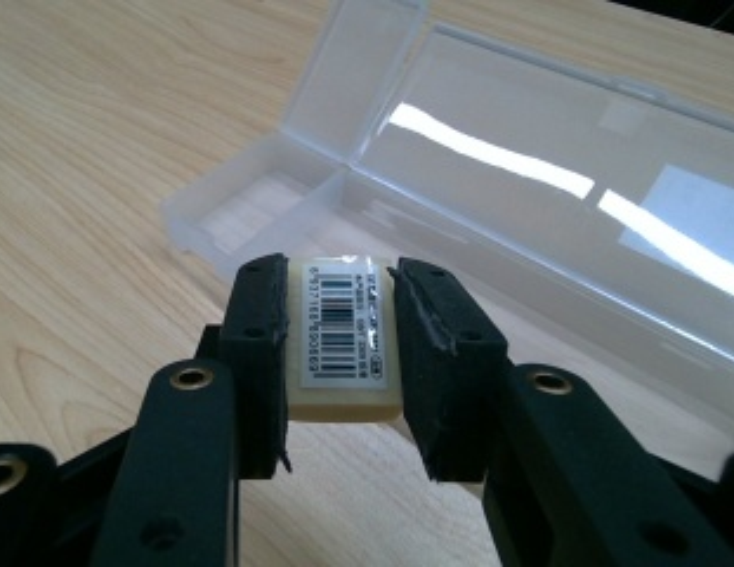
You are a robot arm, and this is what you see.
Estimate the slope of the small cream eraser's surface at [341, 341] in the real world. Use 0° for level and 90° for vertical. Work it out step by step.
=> Normal (right, down, forward): x=0.10, y=-0.49, z=-0.87
Up: x=0.11, y=-0.65, z=-0.76
Result: 11°.
